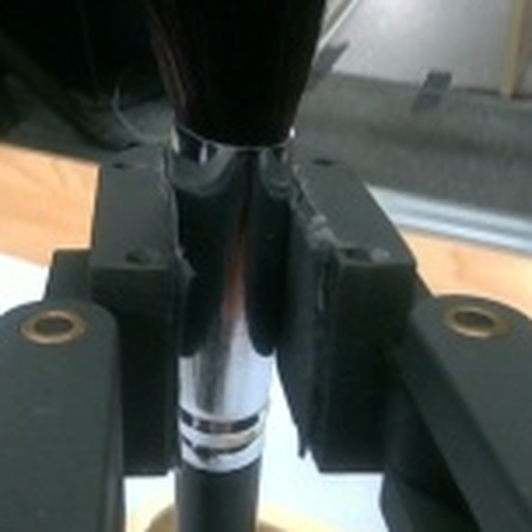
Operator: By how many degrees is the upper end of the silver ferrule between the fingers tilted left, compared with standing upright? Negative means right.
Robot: -10
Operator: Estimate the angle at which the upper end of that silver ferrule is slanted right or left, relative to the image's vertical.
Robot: 2 degrees right
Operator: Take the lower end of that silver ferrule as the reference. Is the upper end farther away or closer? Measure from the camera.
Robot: closer
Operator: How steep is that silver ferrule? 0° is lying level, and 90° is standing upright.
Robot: 63 degrees
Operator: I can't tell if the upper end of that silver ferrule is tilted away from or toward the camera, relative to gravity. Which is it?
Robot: away from the camera
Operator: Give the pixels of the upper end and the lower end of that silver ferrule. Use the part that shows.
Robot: (236,131) and (226,471)
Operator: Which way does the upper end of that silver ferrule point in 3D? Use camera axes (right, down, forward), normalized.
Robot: (0.04, -0.93, -0.37)
